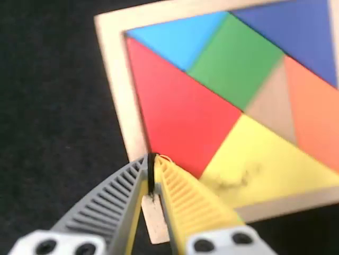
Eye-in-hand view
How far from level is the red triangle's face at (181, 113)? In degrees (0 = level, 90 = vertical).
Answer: 1 degree
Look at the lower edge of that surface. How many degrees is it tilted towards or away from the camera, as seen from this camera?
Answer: away from the camera by 5 degrees
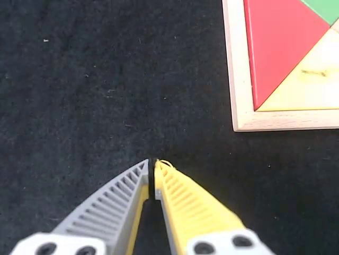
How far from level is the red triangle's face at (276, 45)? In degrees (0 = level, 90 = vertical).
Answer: 2 degrees
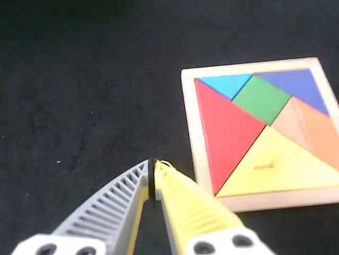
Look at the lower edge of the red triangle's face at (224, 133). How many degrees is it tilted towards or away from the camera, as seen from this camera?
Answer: towards the camera by 22 degrees
